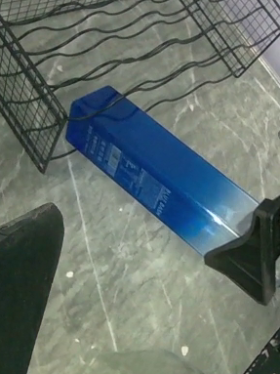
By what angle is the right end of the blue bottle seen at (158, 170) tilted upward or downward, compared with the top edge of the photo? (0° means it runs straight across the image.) down by 39°
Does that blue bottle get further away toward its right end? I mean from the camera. nope
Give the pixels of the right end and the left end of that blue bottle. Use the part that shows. (240, 237) and (74, 100)
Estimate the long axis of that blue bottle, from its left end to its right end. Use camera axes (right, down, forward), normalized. x=0.72, y=0.62, z=-0.31
